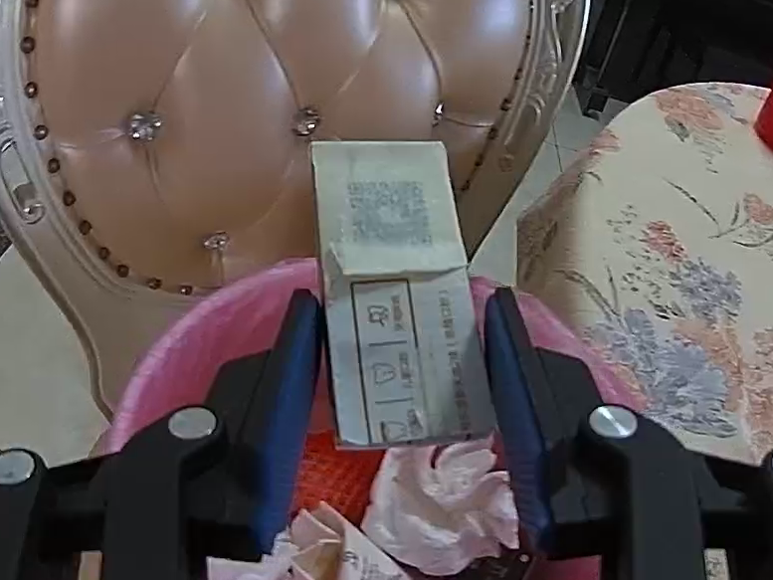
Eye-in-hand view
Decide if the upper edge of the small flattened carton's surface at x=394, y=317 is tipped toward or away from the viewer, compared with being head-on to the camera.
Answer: away
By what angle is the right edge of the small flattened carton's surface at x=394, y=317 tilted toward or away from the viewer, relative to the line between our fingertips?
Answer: away by 6 degrees
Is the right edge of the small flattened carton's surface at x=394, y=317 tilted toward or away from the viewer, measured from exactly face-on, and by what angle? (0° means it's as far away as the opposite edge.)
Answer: away by 7 degrees
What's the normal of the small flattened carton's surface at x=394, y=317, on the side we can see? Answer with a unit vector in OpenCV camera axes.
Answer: x=0.10, y=-0.36, z=-0.93
